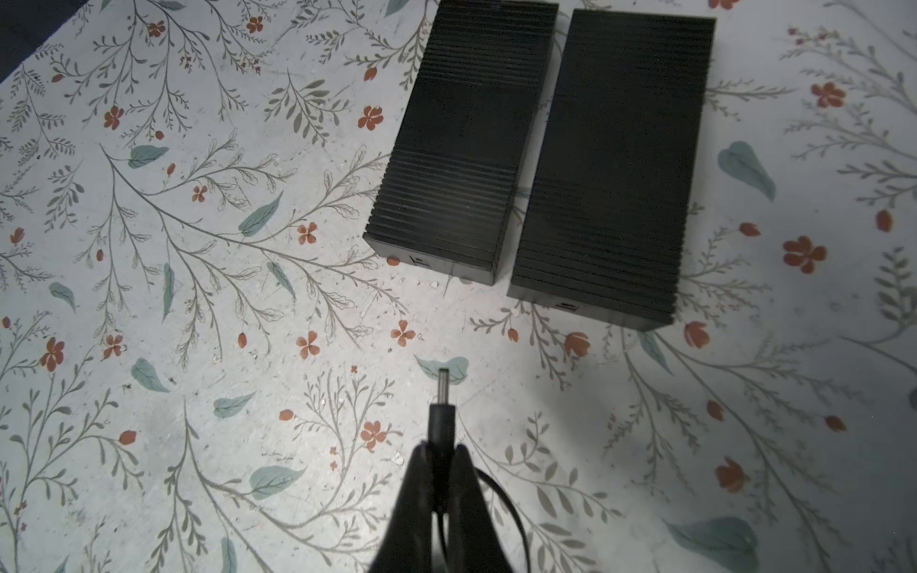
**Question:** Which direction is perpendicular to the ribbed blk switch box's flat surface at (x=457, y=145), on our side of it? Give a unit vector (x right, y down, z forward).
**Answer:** [-0.12, -0.20, -0.97]

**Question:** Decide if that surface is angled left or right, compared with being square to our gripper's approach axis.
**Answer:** left

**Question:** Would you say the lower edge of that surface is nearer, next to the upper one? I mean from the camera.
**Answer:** yes

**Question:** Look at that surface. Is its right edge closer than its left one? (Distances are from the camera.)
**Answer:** yes

